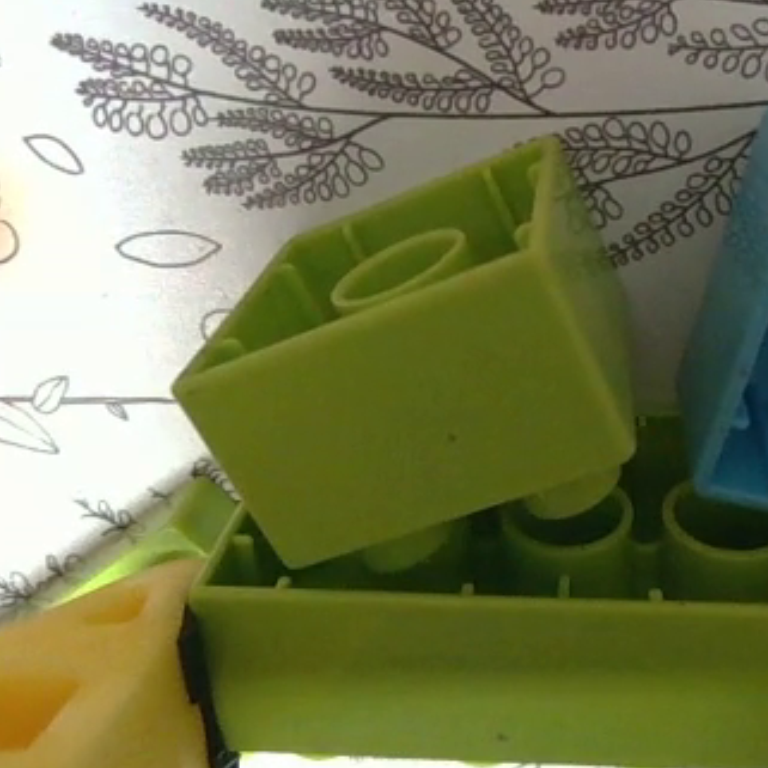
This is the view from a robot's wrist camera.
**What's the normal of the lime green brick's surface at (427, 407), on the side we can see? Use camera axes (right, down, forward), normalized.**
x=-0.21, y=0.48, z=-0.85

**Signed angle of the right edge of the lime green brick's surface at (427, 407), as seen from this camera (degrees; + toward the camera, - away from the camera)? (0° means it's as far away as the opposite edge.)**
11

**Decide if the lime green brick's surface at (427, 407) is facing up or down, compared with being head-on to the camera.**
Down.

